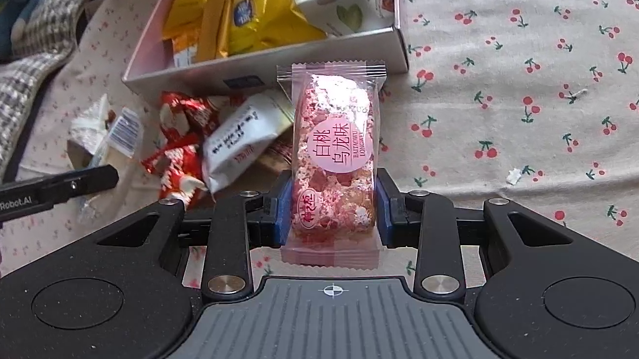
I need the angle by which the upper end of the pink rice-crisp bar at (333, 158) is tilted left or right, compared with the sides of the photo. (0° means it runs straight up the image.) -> 0 degrees.
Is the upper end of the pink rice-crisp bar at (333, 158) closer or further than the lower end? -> Further.
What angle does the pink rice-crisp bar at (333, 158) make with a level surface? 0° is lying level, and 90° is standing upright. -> 0 degrees.
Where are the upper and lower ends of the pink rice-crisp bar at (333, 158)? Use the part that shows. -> (333, 74) and (333, 242)
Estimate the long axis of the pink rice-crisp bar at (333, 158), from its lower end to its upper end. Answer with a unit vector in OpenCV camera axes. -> (0.02, -0.94, 0.34)
